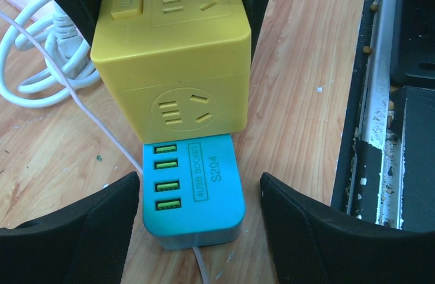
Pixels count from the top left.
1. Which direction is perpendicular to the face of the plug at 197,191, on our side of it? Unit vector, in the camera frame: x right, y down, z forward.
(0.02, -0.48, -0.88)
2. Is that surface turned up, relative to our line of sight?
yes
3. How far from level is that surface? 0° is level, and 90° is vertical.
8°
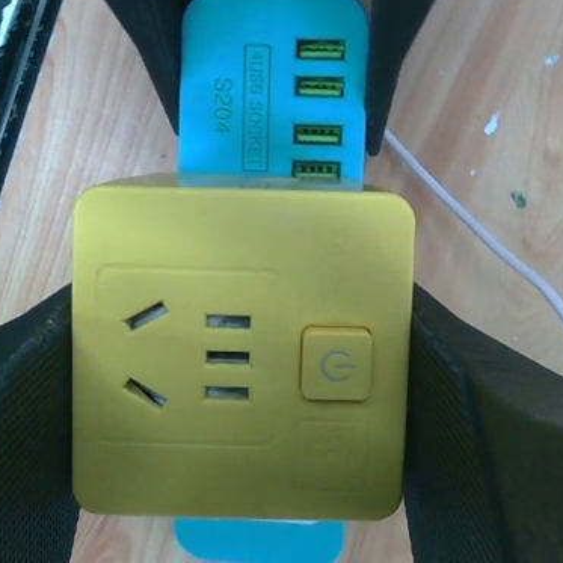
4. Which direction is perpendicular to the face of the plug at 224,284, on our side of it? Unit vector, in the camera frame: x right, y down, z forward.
(0.02, 0.14, -0.99)
